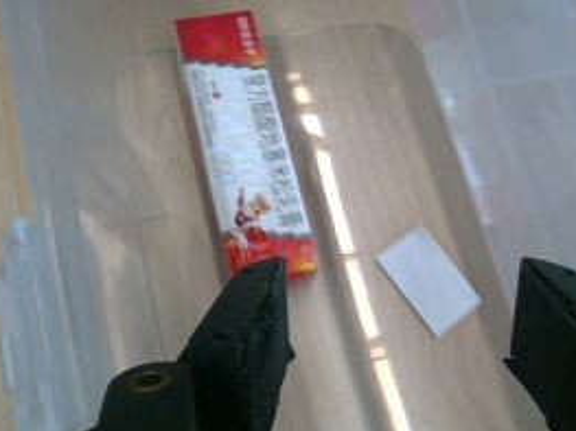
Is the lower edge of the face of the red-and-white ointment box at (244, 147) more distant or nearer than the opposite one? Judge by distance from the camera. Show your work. Normal (right, down, forward): x=-0.01, y=-0.32, z=-0.95
Result: Nearer
